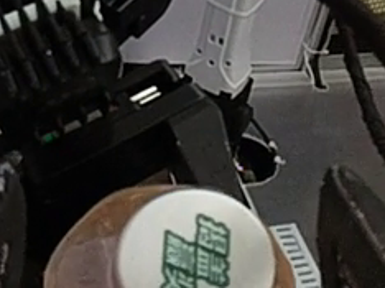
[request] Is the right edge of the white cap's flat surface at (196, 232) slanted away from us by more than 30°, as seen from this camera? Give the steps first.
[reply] Normal (right, down, forward): (0.28, -0.54, -0.79)
Result: no
